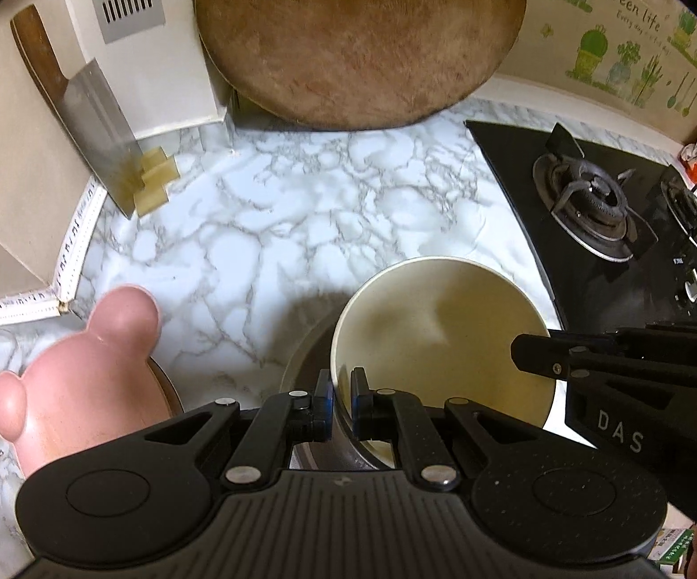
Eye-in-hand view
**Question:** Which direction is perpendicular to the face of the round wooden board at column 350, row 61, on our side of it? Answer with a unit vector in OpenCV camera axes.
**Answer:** x=0.19, y=0.89, z=-0.41

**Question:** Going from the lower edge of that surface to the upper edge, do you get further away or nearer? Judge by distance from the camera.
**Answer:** nearer

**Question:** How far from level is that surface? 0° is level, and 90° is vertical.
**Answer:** 87°

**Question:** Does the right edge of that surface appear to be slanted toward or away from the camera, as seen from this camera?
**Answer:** away from the camera

